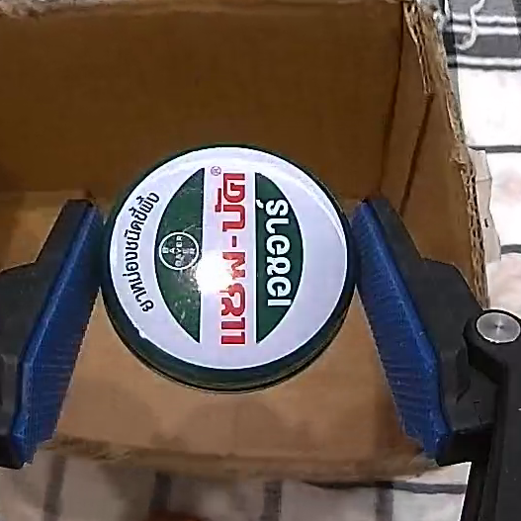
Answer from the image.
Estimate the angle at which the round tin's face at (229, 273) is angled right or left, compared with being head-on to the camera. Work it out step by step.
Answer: Normal (right, down, forward): x=0.05, y=-0.28, z=-0.96
Result: 0 deg
